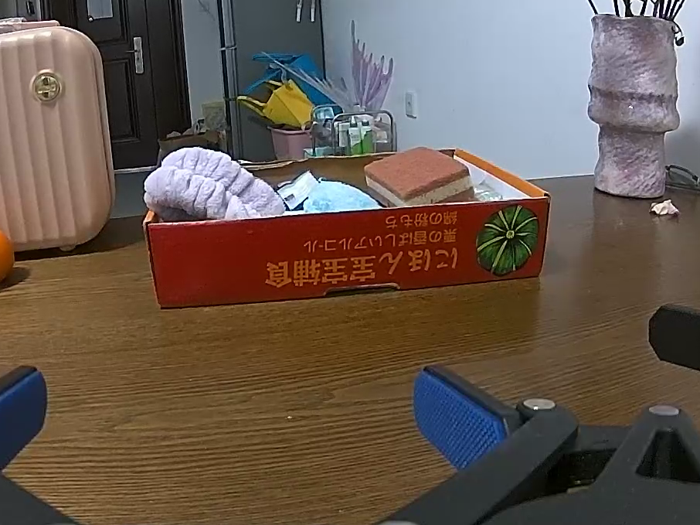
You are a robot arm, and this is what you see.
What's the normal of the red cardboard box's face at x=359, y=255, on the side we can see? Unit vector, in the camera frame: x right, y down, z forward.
[0.19, 0.41, -0.89]
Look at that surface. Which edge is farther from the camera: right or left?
right
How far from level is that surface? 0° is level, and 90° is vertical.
87°
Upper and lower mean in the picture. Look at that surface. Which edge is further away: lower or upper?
lower
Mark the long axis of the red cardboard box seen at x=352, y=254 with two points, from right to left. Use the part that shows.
x=553, y=232 and x=149, y=273
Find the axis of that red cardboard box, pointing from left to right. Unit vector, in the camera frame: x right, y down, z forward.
[0.98, -0.10, 0.16]
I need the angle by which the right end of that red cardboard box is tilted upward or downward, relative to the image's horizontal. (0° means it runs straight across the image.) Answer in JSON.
{"direction": "up", "degrees": 6}
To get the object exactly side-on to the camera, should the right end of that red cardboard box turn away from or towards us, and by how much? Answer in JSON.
{"turn": "towards", "degrees": 11}
